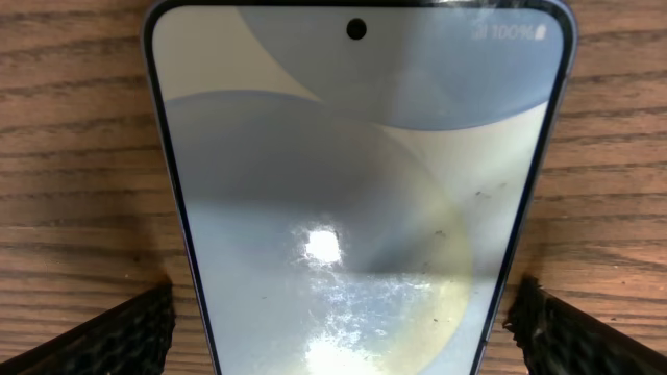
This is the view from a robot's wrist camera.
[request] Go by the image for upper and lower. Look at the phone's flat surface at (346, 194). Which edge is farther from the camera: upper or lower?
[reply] lower
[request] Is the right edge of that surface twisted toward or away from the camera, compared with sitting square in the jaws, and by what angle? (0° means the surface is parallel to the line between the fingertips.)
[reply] 2 degrees toward
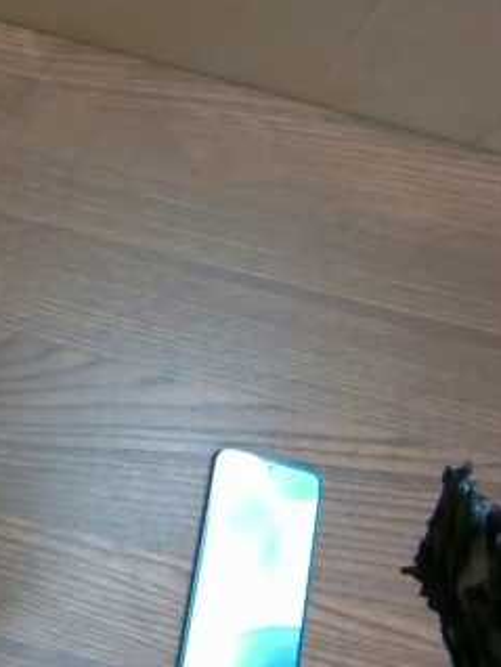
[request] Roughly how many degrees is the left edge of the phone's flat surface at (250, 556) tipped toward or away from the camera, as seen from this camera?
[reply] 19 degrees toward
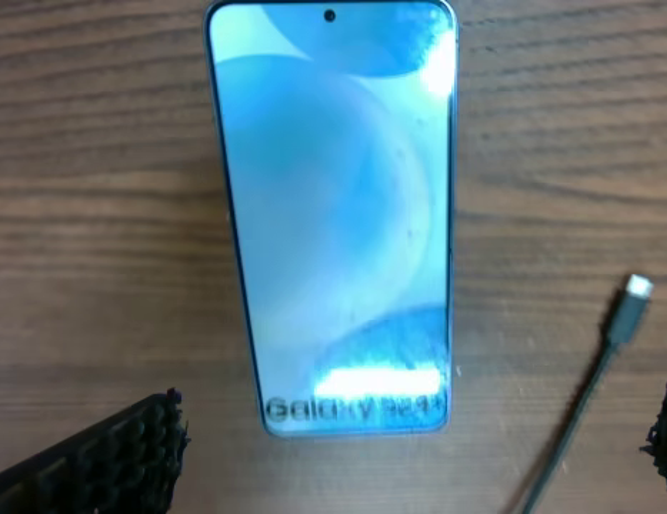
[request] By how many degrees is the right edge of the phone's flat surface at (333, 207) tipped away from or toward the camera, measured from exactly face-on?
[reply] 6 degrees toward
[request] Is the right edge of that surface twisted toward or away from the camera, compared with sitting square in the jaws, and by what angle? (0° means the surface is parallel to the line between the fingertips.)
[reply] 3 degrees away
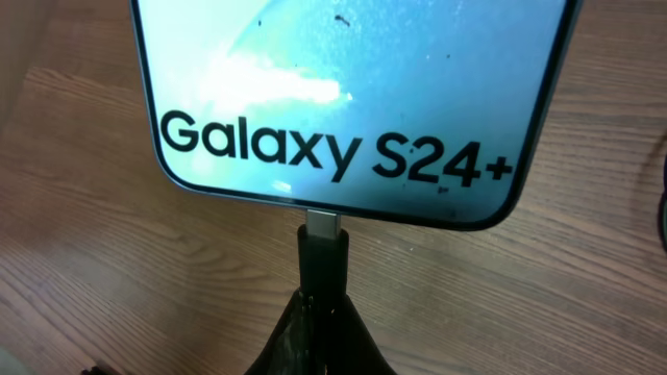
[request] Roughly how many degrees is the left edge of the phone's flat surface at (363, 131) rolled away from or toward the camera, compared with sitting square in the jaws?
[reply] 11 degrees away
